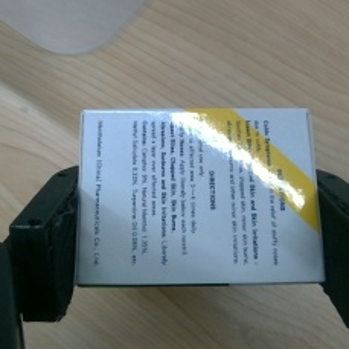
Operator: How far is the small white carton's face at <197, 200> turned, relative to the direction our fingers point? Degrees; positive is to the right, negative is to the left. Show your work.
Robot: Normal (right, down, forward): [0.03, -0.20, -0.98]
Fingers: [-0.04, -0.33, 0.94]
Result: -1
